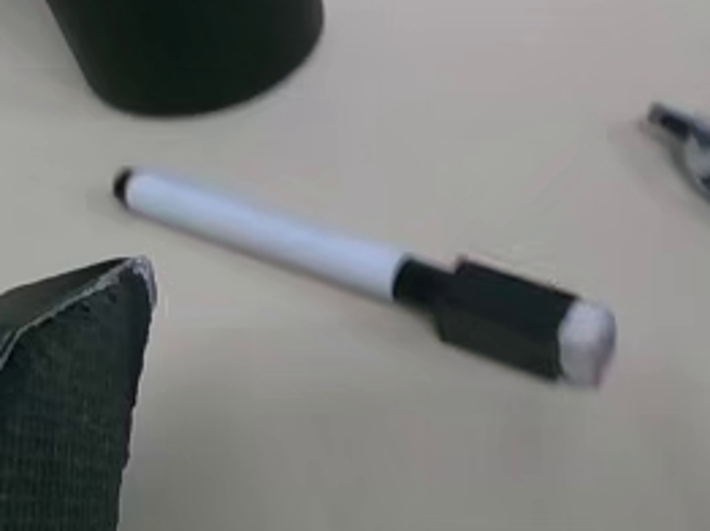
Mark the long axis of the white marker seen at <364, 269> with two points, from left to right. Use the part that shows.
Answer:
<114, 182> and <612, 355>
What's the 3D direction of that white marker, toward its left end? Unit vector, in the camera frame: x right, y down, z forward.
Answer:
[-0.80, -0.28, 0.53]
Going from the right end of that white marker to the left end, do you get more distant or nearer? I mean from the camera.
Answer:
more distant
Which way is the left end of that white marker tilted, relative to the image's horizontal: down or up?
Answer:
up
